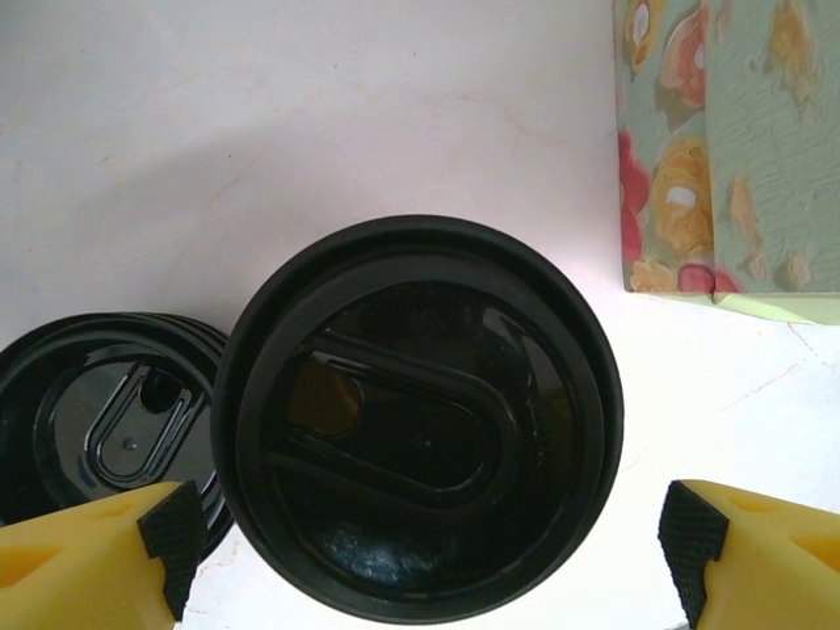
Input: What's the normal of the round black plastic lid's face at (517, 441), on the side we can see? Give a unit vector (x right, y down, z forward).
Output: (0.08, 0.09, -0.99)
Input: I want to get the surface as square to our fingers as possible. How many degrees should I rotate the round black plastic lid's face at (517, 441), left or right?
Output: turn it 6° left
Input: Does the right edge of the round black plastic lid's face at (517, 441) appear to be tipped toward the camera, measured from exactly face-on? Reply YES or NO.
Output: NO
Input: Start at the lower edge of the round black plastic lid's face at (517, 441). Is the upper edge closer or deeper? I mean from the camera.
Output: closer
